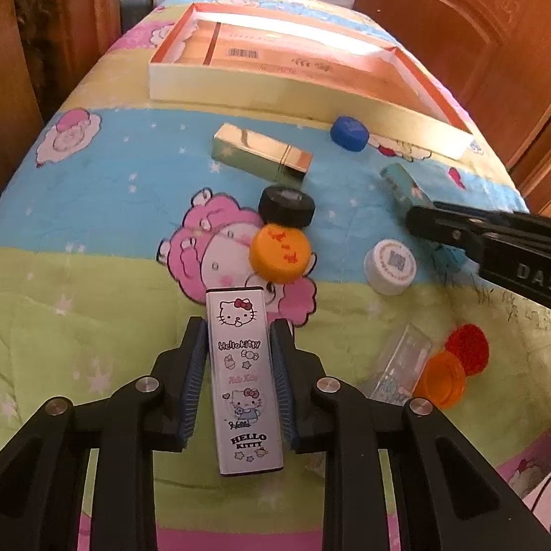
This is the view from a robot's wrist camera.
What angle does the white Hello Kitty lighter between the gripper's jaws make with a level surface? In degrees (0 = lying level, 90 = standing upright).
3 deg
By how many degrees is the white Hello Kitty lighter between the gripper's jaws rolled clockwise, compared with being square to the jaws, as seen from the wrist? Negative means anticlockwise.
-8
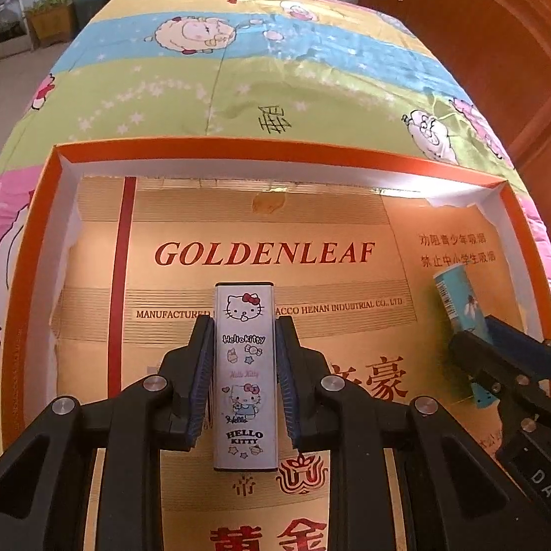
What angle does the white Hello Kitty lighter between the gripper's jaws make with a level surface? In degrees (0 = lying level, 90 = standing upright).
0 deg
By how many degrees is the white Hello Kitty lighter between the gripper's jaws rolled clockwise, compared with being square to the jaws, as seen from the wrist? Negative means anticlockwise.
1
